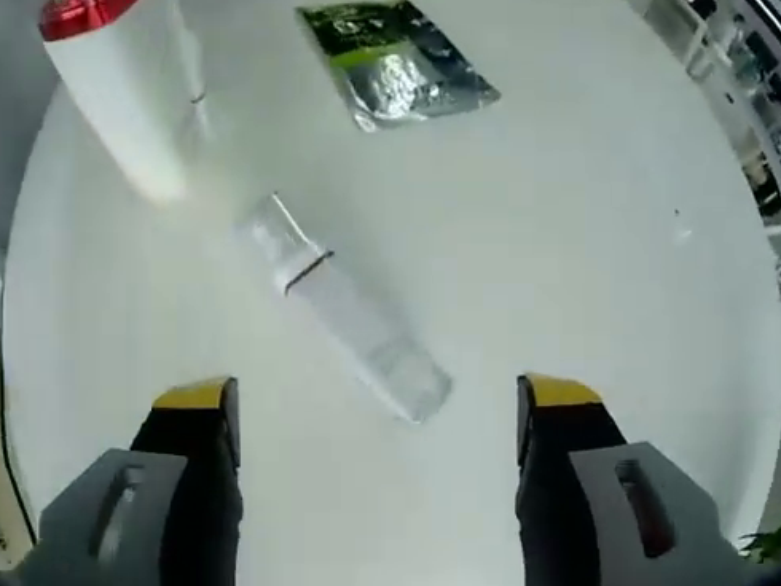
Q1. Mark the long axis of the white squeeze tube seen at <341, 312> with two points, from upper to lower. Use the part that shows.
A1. <252, 208> and <437, 409>

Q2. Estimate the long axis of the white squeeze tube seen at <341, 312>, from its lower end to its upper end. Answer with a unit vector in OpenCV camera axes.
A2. x=-0.69, y=-0.72, z=0.03

